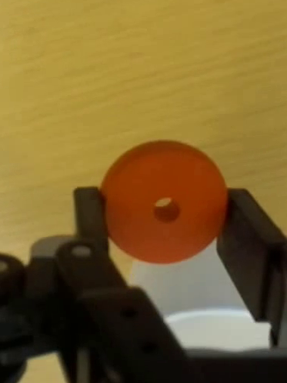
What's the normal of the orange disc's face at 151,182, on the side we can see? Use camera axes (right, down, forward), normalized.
x=0.06, y=0.12, z=-0.99
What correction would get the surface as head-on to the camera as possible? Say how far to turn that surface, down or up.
turn it up by 6°
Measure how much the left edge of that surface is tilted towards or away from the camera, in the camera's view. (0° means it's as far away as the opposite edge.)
towards by 4°
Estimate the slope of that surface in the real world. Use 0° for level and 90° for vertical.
17°
